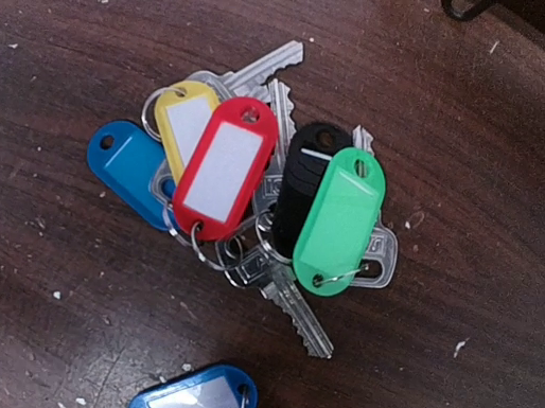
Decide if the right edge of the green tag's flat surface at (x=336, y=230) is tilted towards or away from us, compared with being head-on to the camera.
away from us
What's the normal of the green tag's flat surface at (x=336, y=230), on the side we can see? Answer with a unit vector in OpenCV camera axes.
[0.20, -0.20, -0.96]
